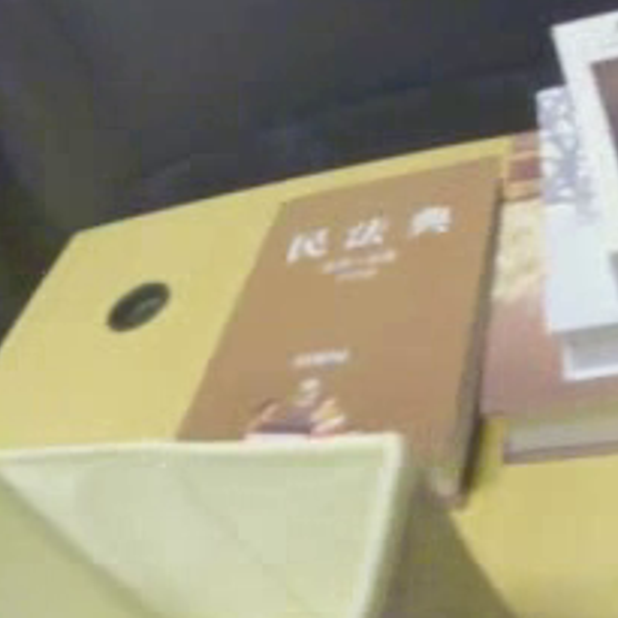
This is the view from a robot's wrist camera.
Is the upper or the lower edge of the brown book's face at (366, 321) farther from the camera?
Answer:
The upper edge.
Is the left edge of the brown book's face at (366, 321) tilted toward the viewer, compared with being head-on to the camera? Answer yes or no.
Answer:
No.
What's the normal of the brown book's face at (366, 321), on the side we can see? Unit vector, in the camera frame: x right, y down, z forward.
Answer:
x=-0.44, y=-0.72, z=-0.53
